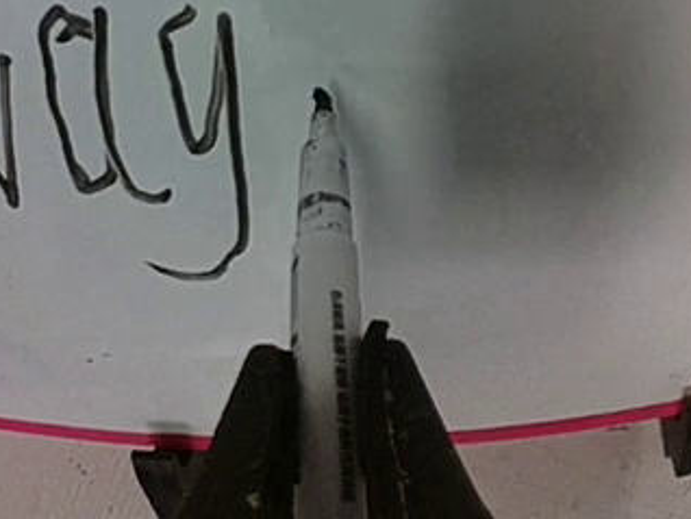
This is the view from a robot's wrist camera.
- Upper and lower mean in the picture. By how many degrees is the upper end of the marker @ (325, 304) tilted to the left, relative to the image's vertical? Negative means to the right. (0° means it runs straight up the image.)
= 1
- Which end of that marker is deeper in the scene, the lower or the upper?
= upper
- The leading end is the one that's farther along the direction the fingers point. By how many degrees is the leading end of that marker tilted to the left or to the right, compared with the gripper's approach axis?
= 0 degrees
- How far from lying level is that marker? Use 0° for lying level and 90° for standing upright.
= 30 degrees
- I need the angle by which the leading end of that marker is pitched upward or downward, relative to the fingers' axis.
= 0 degrees
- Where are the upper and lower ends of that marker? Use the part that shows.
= (323, 89) and (328, 518)
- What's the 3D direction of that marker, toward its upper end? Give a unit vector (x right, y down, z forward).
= x=-0.03, y=-0.73, z=0.69
